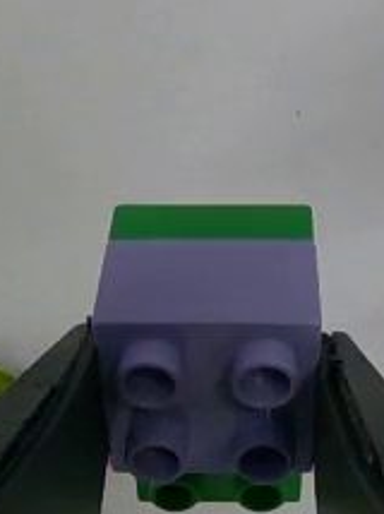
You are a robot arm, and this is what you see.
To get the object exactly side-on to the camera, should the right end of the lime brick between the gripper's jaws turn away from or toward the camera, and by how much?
turn it 8° away from the camera

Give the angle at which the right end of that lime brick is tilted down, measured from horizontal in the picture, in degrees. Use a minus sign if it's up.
0

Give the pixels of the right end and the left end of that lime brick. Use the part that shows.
(313, 221) and (111, 222)

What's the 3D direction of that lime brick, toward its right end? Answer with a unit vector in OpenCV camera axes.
[0.99, 0.00, -0.17]

